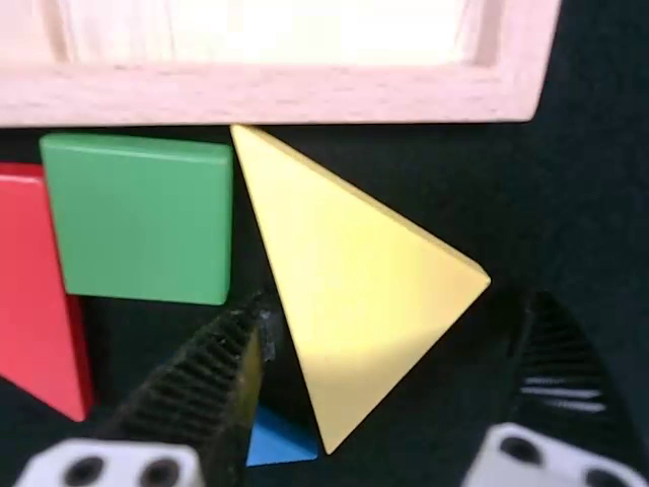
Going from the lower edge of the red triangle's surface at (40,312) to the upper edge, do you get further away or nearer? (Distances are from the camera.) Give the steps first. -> Normal (right, down, forward): [0.11, 0.48, -0.87]
Result: nearer
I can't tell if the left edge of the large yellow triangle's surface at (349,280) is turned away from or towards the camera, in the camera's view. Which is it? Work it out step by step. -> Normal (right, down, forward): [0.10, 0.45, -0.89]
Result: towards
